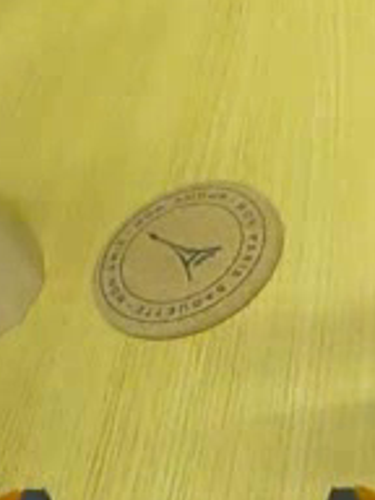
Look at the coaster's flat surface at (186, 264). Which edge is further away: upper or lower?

upper

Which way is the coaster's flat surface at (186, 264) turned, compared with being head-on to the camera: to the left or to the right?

left

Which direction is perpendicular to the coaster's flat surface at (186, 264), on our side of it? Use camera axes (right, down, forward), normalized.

x=-0.42, y=-0.60, z=-0.68

